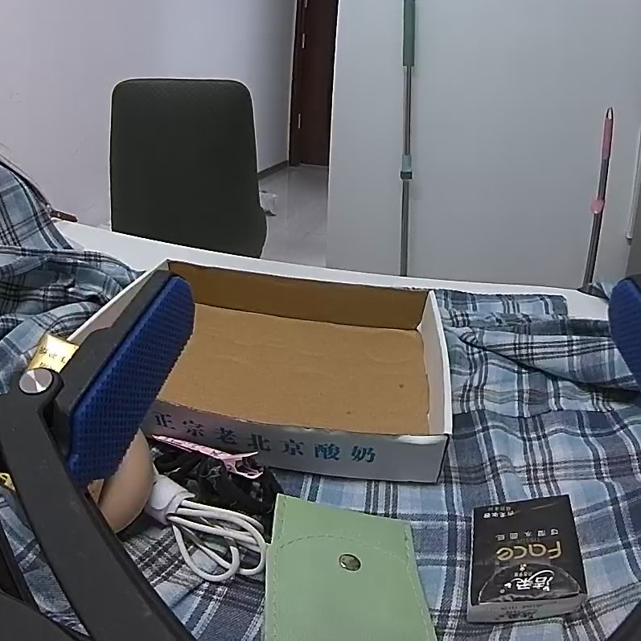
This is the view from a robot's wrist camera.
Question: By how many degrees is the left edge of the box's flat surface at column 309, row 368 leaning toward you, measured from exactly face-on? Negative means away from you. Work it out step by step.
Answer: Normal (right, down, forward): [0.02, -0.86, -0.52]
Result: 1

